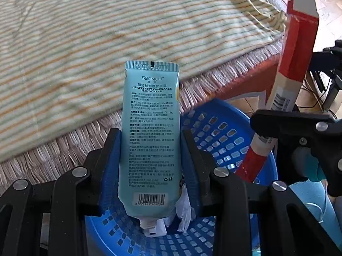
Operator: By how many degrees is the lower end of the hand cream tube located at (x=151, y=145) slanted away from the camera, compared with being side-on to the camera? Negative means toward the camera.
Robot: -8
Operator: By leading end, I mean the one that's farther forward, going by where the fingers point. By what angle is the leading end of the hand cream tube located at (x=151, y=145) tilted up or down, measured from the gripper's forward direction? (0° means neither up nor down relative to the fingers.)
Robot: up by 50 degrees
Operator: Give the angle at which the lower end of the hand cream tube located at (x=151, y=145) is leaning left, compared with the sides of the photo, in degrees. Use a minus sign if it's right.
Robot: 0
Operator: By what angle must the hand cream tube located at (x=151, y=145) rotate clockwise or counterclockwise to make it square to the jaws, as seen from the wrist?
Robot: turn it counterclockwise by 1 degree
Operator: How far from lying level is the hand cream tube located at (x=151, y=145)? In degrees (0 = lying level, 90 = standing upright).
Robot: 4 degrees
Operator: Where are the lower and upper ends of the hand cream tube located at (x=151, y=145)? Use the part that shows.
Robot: (x=150, y=228) and (x=151, y=60)
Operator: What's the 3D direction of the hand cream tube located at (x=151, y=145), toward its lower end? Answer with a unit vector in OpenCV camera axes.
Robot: x=0.03, y=0.98, z=-0.20
